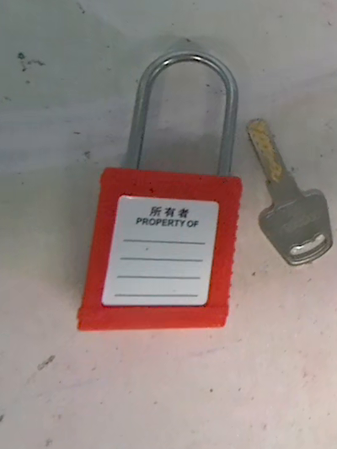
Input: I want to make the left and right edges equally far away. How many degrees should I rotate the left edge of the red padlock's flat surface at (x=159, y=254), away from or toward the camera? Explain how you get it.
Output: Normal (right, down, forward): (-0.08, -0.08, -0.99)
Result: Turn it 5 degrees toward the camera
